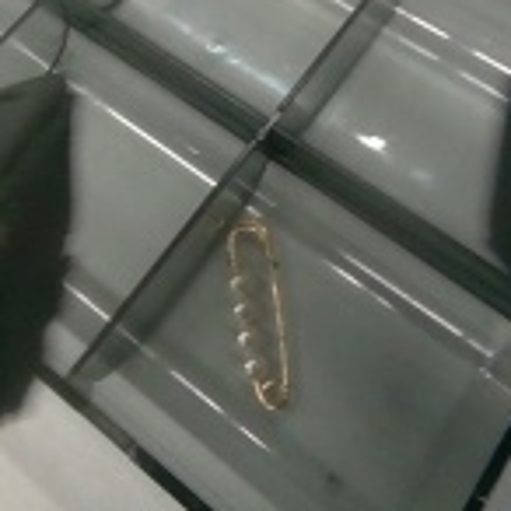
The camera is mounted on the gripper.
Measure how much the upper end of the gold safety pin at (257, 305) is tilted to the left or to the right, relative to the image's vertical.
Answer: 8 degrees left
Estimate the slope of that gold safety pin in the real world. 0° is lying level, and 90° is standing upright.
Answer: 2 degrees
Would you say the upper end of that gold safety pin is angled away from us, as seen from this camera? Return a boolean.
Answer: true
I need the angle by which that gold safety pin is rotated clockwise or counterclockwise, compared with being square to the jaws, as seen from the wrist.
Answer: 9 degrees CCW
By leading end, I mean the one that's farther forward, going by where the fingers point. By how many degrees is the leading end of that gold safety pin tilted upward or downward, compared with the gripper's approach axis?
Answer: 47 degrees up
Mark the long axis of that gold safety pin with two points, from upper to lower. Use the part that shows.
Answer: (243, 208) and (271, 409)
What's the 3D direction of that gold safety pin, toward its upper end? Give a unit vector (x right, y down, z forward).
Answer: [-0.14, -0.97, 0.21]
